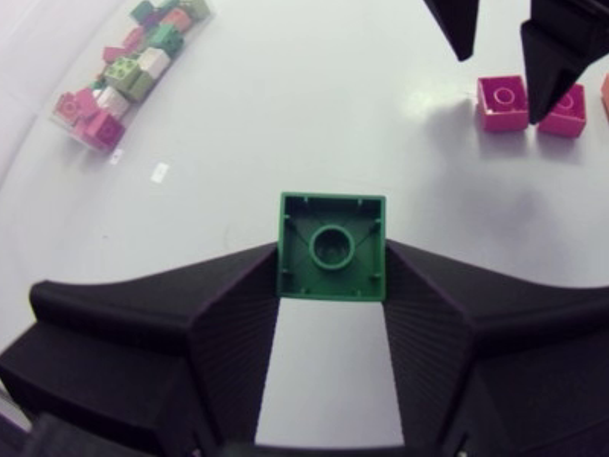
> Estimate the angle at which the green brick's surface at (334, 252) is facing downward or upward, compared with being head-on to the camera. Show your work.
Normal (right, down, forward): x=-0.06, y=-0.19, z=-0.98
Result: 7° upward
